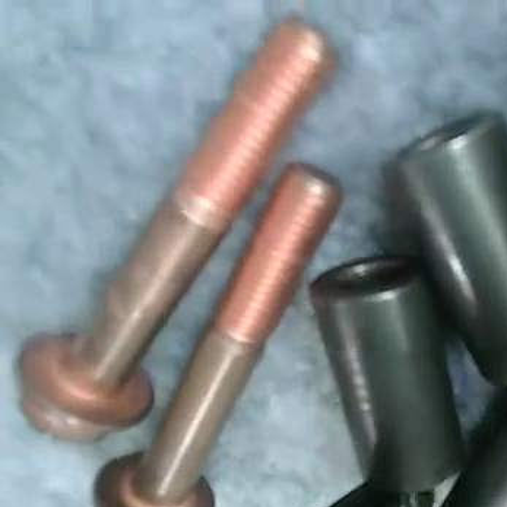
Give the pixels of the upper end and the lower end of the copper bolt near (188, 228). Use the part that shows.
(312, 28) and (58, 437)
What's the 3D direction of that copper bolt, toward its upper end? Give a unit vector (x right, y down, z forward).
x=0.49, y=-0.73, z=-0.47
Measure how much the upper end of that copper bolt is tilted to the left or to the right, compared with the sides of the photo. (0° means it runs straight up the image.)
right by 32°
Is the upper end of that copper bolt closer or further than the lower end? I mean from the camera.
closer
